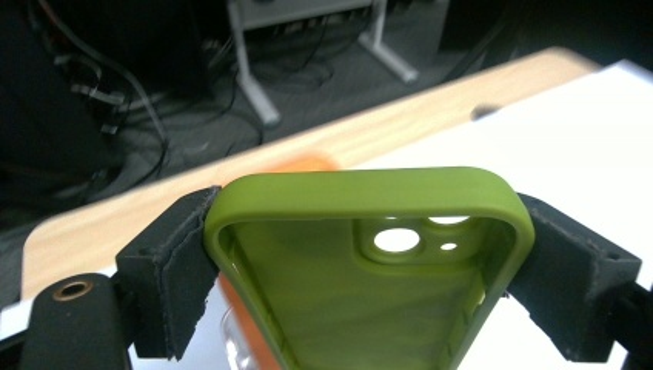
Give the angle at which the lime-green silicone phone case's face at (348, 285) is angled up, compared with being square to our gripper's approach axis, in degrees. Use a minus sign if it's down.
-22
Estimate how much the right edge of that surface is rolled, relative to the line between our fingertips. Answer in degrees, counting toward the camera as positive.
3
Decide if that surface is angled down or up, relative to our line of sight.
Down.
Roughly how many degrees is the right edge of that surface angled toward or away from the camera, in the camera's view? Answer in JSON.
{"direction": "none", "degrees": 0}
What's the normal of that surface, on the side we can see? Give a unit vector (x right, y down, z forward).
[-0.04, 0.63, -0.77]
